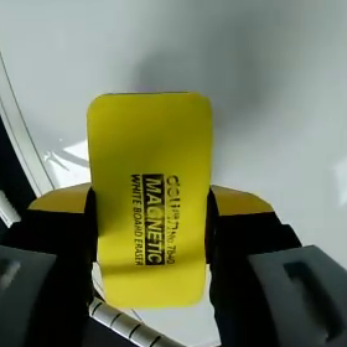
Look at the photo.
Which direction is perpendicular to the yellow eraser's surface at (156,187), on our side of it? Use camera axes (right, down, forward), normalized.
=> [0.13, 0.29, -0.95]
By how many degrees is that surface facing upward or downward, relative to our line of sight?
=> Down by 20°.
